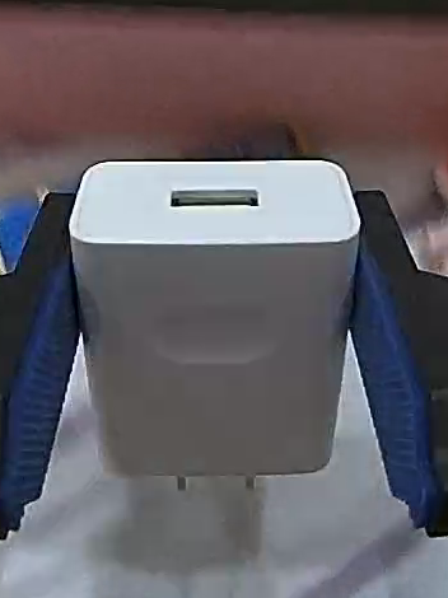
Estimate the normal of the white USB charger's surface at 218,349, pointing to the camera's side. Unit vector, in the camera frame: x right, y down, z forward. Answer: [0.04, 0.58, -0.82]
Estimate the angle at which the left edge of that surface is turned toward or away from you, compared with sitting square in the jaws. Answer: 1 deg toward me
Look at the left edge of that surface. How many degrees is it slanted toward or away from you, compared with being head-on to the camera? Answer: 3 deg toward me
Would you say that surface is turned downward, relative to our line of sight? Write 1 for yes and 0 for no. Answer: 1
